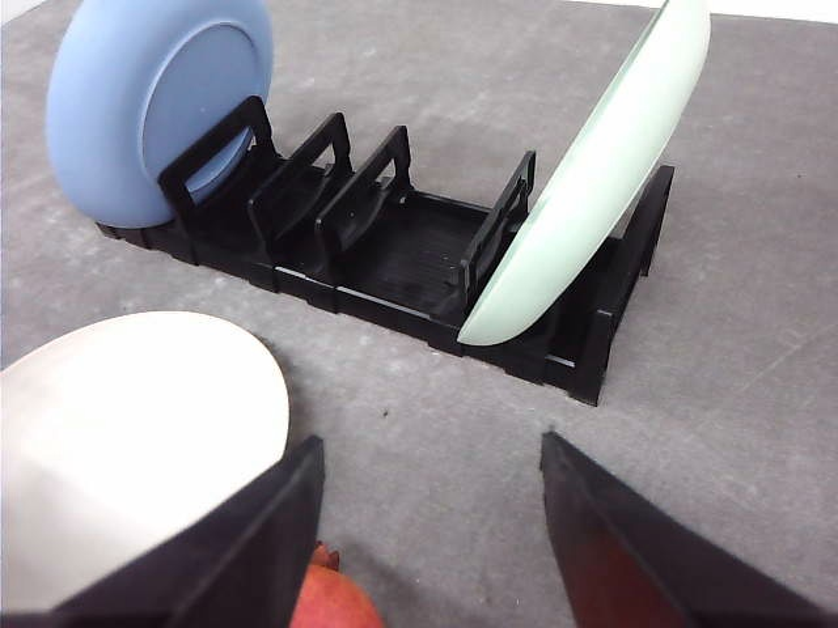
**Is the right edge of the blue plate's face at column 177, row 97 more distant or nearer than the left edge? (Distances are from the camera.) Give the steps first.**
Normal (right, down, forward): x=0.85, y=0.53, z=-0.09
Result: More distant.

